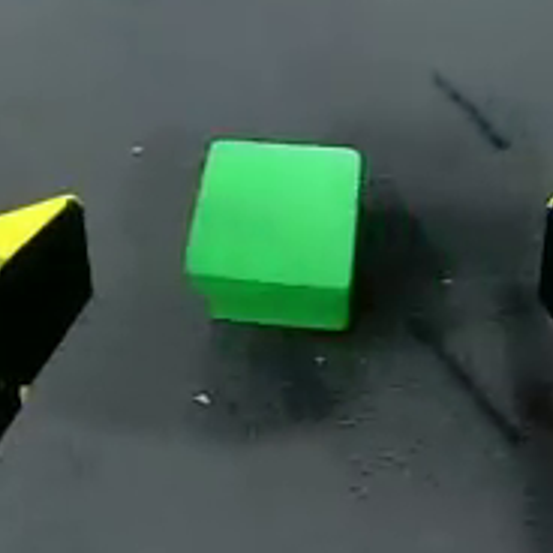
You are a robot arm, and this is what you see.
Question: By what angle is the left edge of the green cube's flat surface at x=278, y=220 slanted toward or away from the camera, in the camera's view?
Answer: 7 degrees away from the camera.

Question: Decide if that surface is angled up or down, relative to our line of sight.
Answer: Up.

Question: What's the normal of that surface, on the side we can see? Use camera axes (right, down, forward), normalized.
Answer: x=-0.11, y=-0.32, z=-0.94

